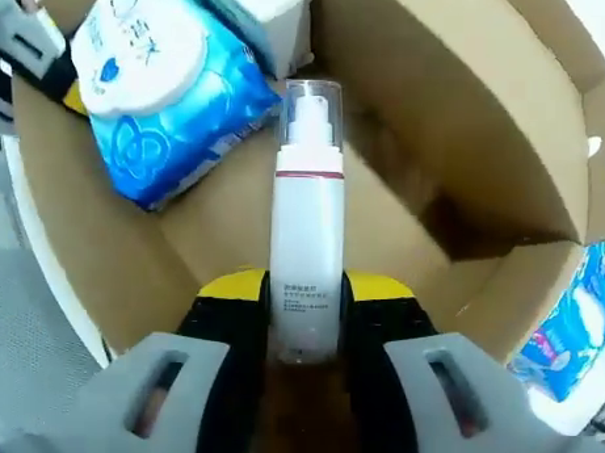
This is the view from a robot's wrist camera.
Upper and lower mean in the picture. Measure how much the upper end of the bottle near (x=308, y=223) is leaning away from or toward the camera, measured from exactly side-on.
4 degrees toward the camera.

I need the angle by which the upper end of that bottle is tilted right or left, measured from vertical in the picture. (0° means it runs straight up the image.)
1 degree right.

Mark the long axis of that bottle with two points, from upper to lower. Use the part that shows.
(x=309, y=79) and (x=305, y=365)

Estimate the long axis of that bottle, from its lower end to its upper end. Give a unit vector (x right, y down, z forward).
x=0.01, y=-1.00, z=-0.06

